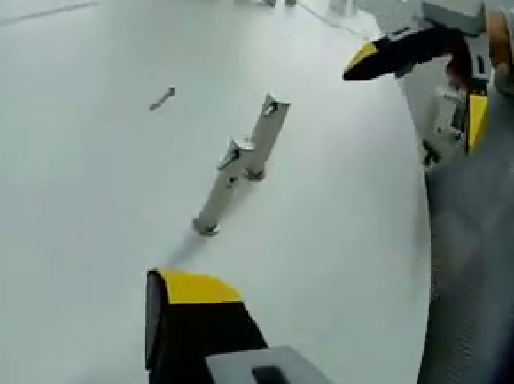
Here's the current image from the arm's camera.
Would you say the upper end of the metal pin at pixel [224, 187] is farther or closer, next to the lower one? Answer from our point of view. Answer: closer
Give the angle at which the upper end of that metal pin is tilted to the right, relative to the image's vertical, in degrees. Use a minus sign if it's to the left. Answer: 24
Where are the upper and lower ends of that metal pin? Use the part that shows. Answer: [243, 139] and [201, 234]
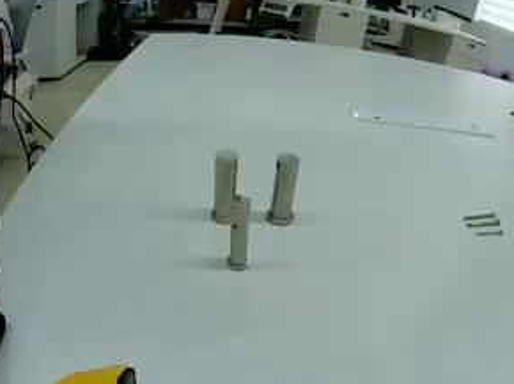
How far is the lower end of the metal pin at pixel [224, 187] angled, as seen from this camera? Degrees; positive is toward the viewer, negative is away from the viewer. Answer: -33
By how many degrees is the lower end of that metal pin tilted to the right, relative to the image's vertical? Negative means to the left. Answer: -4
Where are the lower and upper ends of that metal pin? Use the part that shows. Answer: [222, 223] and [227, 150]
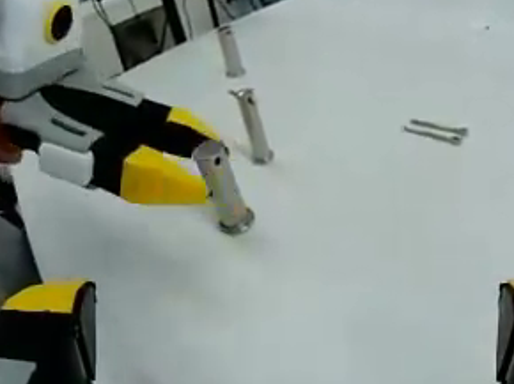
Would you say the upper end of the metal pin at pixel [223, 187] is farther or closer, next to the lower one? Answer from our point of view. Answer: closer
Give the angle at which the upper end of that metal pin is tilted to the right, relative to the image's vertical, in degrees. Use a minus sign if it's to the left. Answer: -21
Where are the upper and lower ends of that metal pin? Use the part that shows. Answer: [206, 141] and [241, 233]
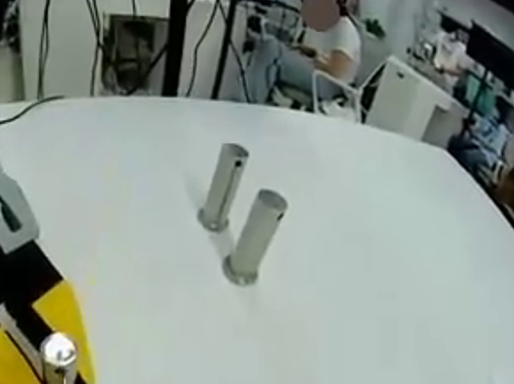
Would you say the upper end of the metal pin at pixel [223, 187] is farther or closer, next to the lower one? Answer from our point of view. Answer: closer
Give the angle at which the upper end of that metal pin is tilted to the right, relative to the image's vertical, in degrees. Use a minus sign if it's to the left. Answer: 18
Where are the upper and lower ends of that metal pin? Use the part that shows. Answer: [236, 144] and [209, 230]
